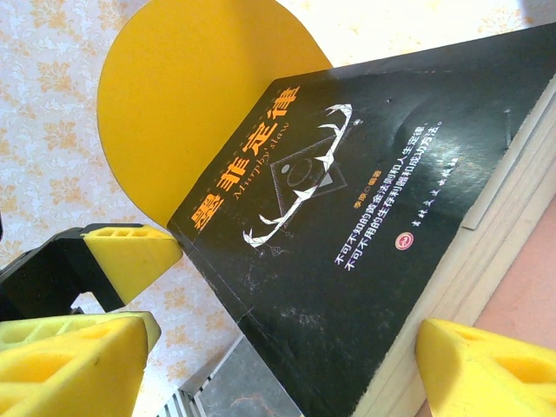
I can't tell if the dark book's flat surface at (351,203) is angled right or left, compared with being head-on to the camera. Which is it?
Left.
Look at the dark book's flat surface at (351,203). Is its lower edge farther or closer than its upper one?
Closer.
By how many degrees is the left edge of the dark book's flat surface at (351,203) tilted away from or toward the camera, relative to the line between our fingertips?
41 degrees away from the camera.
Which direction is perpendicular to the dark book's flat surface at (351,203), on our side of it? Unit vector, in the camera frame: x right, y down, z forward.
[-0.67, -0.53, -0.52]
